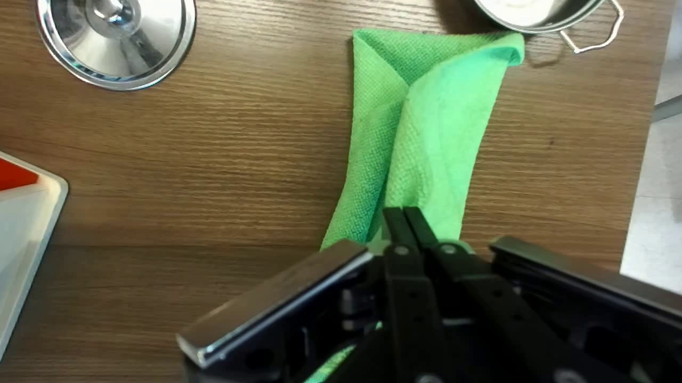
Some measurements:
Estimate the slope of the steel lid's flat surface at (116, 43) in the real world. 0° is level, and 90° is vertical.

4°.

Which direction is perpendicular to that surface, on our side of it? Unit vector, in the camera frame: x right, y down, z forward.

x=0.08, y=0.21, z=-0.98

